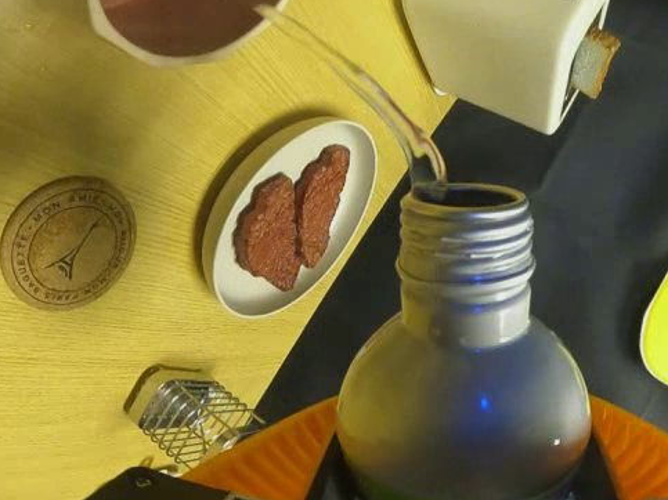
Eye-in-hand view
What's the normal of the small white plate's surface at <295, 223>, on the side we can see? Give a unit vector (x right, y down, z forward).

[0.80, 0.43, -0.43]

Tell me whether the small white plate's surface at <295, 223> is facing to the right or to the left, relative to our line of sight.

right

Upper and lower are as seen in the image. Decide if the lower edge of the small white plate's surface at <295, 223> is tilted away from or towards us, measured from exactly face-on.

away

